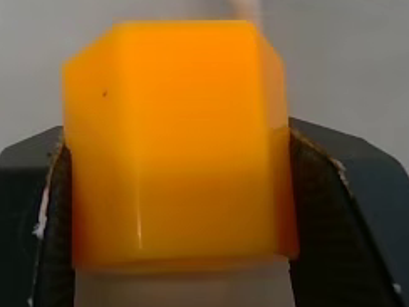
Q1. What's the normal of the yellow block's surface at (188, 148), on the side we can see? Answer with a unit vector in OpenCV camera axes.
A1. (0.19, -0.17, -0.97)

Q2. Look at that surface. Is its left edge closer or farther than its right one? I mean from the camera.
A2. closer

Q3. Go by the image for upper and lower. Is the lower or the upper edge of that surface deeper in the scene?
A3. upper

